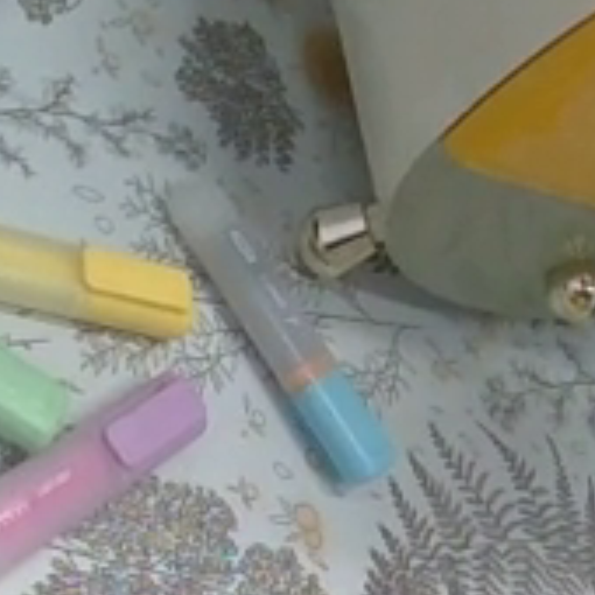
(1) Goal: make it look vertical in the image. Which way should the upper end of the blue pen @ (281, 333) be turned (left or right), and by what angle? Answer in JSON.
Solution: {"turn": "right", "degrees": 32}
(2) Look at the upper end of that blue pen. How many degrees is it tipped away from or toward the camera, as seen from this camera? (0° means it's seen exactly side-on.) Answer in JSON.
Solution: {"direction": "away", "degrees": 2}
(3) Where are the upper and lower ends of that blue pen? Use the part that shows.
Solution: (184, 180) and (375, 480)
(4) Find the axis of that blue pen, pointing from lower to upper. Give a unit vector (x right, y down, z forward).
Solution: (-0.54, -0.84, 0.06)
